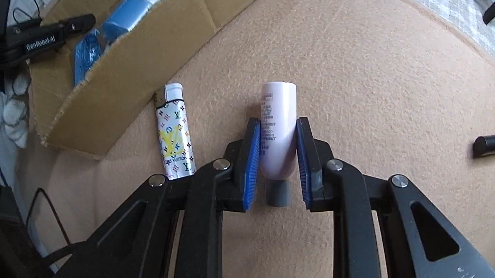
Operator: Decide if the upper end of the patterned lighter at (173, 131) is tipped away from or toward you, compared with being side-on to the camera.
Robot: Away from me.
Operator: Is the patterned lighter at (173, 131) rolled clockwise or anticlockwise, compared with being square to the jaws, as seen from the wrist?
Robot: Anticlockwise.
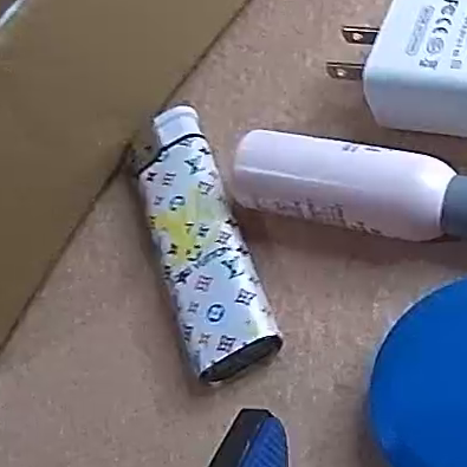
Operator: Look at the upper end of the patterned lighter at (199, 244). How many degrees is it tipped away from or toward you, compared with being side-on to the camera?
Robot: 37 degrees away from me.
